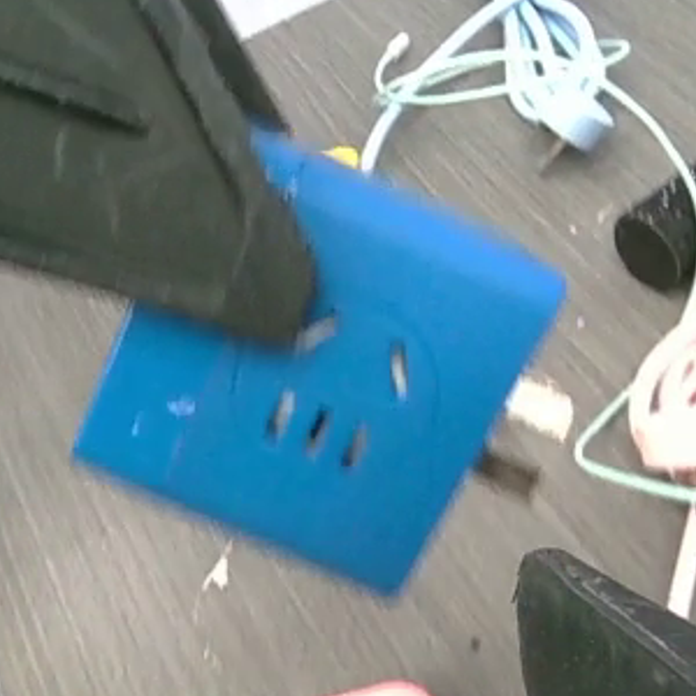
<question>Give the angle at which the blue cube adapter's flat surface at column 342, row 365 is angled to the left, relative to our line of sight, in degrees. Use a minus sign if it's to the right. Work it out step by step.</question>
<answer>Normal (right, down, forward): x=0.03, y=0.21, z=-0.98
Result: -1</answer>
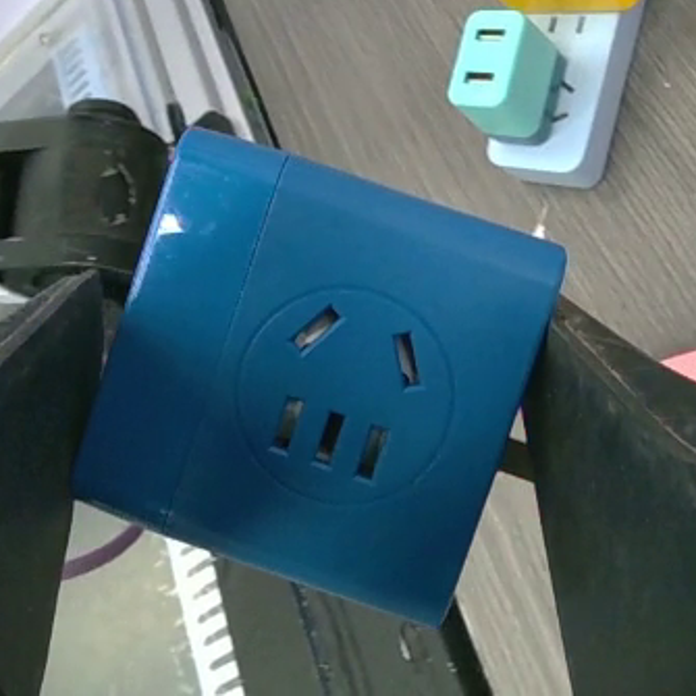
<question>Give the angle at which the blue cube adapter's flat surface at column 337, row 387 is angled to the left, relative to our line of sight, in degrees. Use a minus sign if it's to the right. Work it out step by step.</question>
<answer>Normal (right, down, forward): x=0.00, y=0.15, z=-0.99
Result: 1</answer>
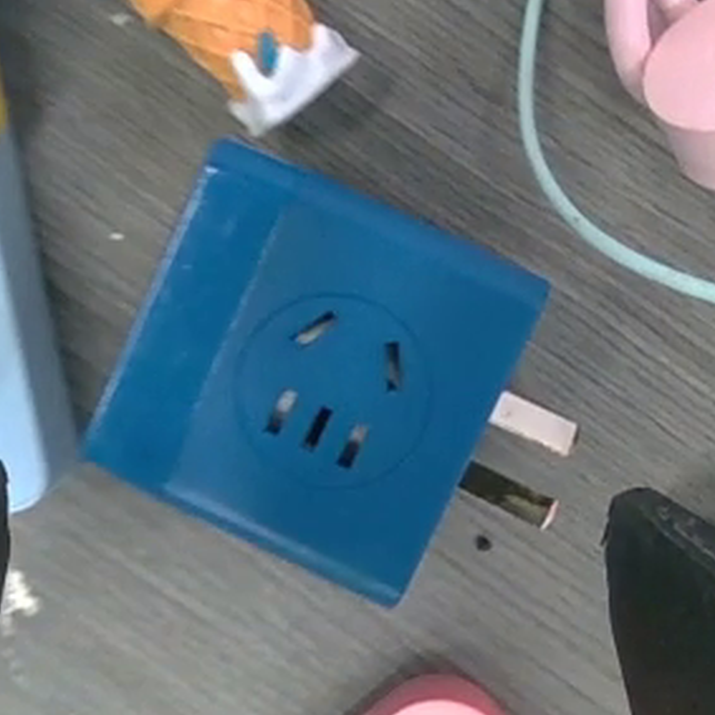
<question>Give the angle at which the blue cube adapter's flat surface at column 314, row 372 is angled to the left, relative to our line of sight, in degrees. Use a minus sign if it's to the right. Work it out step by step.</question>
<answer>Normal (right, down, forward): x=-0.07, y=0.07, z=-0.99
Result: 6</answer>
